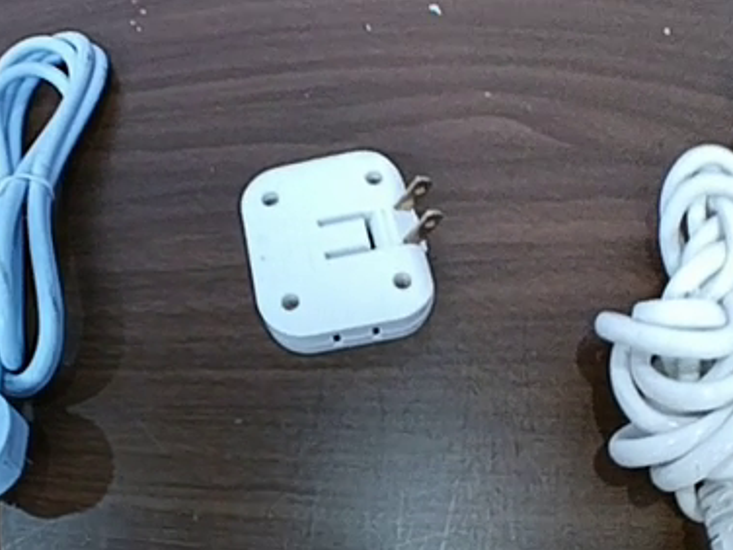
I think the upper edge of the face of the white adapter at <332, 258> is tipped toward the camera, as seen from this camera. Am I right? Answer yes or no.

no

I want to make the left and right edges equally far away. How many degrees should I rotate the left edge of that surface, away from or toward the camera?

turn it toward the camera by 6°

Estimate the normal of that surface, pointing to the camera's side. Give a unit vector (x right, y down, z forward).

[-0.04, -0.44, -0.90]

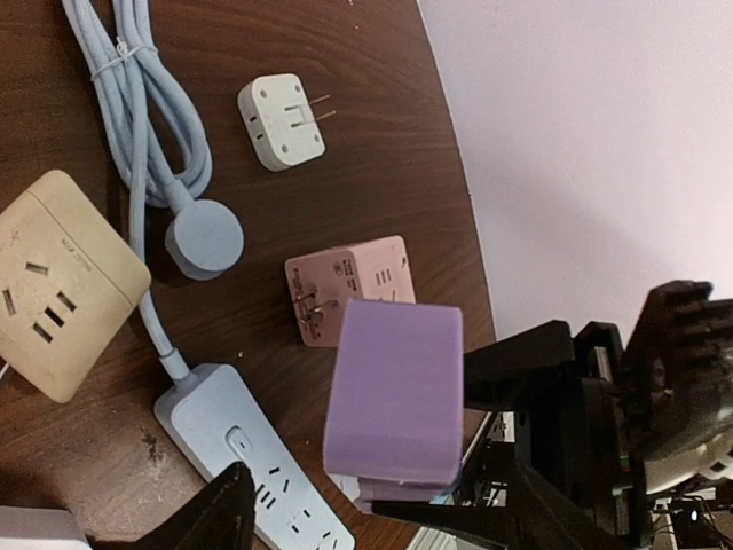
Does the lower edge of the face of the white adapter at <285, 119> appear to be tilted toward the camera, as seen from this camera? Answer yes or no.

yes

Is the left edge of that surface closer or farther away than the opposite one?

closer

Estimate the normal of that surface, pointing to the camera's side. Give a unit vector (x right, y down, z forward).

[0.81, -0.09, -0.58]

